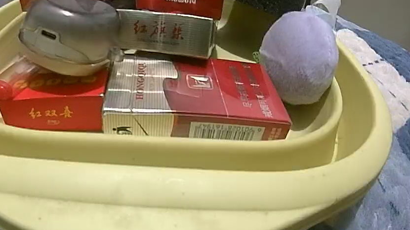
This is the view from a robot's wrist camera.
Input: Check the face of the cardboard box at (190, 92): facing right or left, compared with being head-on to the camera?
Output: right
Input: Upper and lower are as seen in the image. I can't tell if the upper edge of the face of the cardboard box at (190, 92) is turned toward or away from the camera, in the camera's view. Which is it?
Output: away from the camera
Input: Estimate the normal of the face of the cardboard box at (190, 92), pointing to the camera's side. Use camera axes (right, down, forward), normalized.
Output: x=0.19, y=-0.74, z=-0.65
